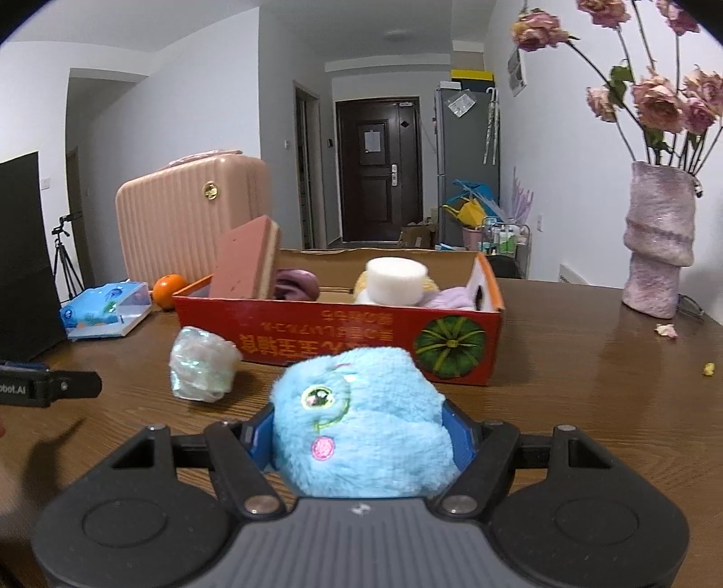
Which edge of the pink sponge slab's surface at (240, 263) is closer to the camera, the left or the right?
right
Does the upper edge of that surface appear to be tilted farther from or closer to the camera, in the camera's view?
farther
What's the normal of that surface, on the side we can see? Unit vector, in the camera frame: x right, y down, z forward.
[-0.43, -0.40, -0.81]
